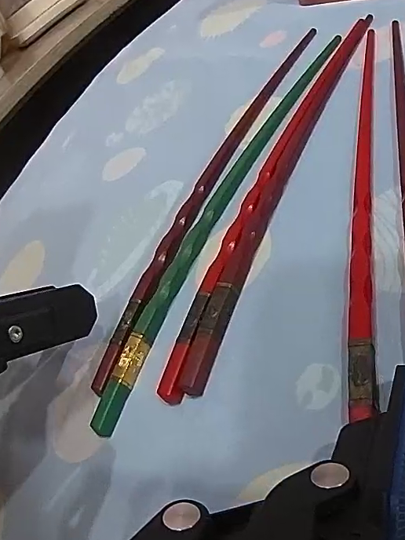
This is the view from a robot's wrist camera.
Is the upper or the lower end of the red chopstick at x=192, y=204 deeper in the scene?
upper
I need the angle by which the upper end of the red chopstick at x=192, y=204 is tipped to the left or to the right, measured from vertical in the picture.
right by 31 degrees
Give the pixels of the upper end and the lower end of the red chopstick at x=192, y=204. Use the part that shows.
x=316, y=30 and x=96, y=393
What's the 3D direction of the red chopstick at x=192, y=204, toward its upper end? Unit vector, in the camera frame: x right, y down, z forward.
[0.43, -0.81, 0.41]
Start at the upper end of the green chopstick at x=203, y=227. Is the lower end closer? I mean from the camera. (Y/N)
Y
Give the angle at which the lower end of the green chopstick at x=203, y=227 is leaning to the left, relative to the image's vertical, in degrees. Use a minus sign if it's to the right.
31
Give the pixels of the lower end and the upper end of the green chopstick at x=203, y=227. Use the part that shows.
x=98, y=435 and x=340, y=36
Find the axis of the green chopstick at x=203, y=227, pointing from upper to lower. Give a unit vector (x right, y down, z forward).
[-0.47, 0.80, -0.37]
